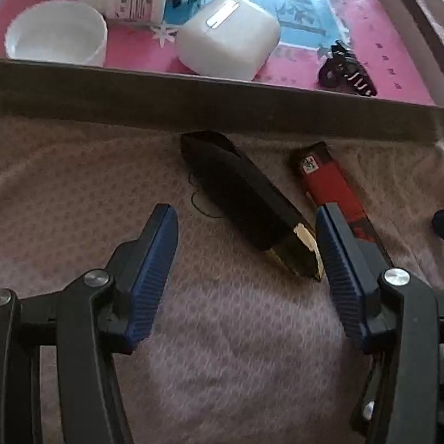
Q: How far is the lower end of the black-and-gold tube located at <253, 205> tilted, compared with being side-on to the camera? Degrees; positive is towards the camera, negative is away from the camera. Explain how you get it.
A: Ends: lower <323, 276>; upper <186, 131>
Axis, upper to lower (right, down, forward): [0.68, 0.73, 0.05]
Result: -5
